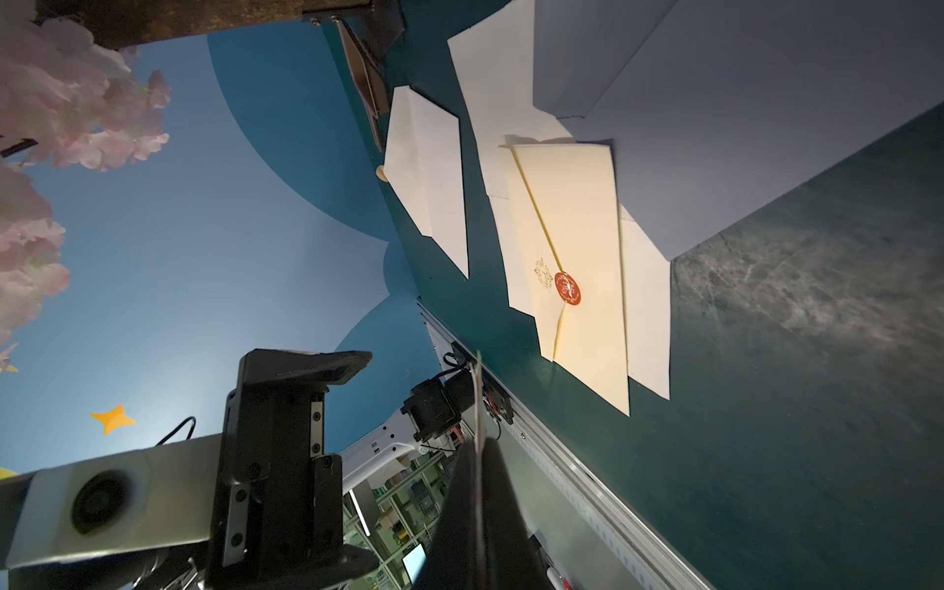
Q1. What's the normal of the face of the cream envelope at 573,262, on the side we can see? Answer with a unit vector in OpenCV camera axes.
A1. x=-0.82, y=0.46, z=-0.34

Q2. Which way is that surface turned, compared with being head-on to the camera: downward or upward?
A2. down

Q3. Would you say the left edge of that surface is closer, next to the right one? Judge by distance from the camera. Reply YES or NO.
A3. NO

